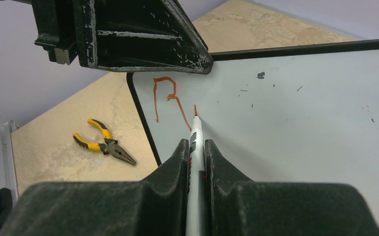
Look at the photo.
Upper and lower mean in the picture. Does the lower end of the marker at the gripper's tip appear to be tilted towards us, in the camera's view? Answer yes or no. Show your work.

Ends: lower (196,235); upper (197,105)
Axis, upper to lower (right, down, forward): (-0.03, 0.36, -0.93)
Result: Yes

